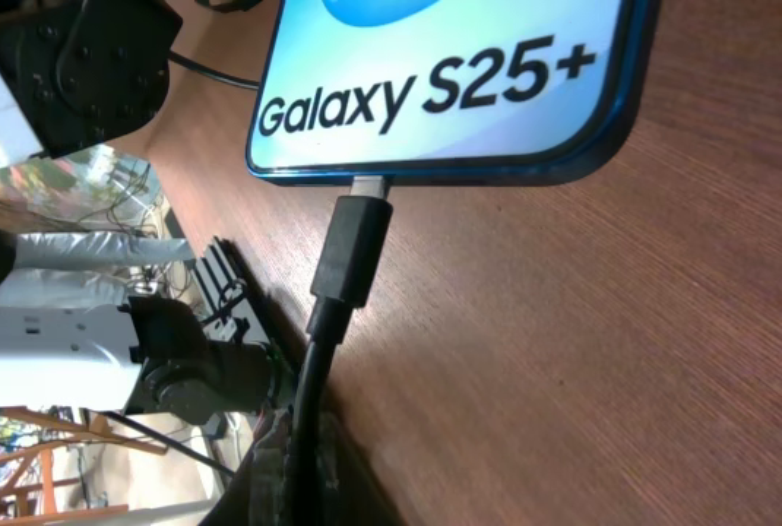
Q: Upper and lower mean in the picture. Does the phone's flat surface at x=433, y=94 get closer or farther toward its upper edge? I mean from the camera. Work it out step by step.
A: Normal (right, down, forward): x=-0.55, y=-0.20, z=-0.81
Result: Farther.
